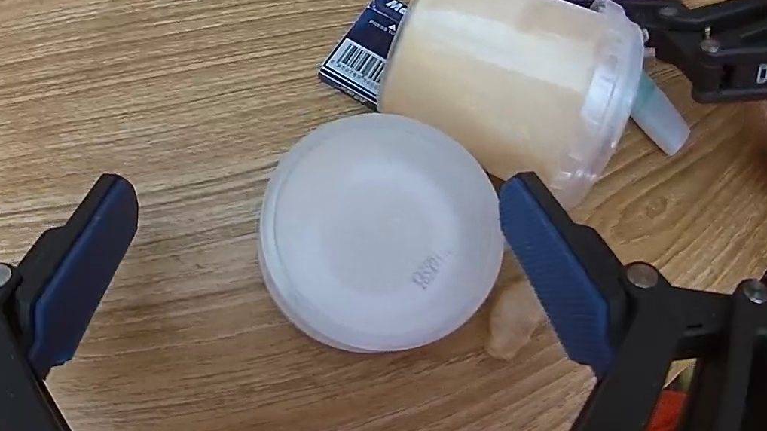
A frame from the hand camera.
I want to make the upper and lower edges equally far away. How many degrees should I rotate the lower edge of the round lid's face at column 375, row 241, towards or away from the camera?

Turn it 7 degrees away from the camera.

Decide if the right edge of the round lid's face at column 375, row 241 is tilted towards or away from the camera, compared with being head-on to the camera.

Away.

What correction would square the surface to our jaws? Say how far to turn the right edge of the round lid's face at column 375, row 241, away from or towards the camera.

Turn it 2 degrees towards the camera.

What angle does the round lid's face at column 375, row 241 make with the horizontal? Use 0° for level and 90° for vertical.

7 degrees.

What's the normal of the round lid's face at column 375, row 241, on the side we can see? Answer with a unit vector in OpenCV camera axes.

x=0.18, y=-0.17, z=-0.97

